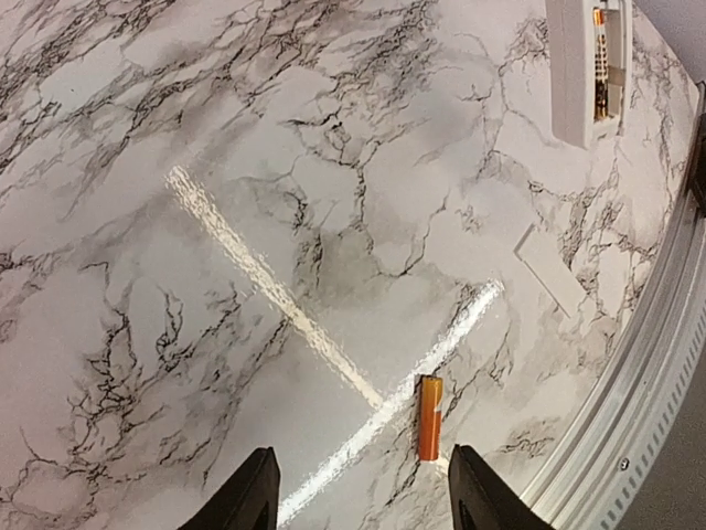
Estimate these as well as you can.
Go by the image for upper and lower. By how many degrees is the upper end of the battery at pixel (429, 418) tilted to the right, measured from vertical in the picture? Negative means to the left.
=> 1
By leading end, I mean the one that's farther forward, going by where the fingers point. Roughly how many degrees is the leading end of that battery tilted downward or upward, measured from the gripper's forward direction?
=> 56° upward
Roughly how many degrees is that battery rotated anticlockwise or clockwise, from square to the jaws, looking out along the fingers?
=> 1° clockwise
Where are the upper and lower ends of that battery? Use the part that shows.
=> (429, 375) and (428, 461)
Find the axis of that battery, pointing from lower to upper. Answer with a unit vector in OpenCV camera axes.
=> x=0.00, y=-0.98, z=0.19
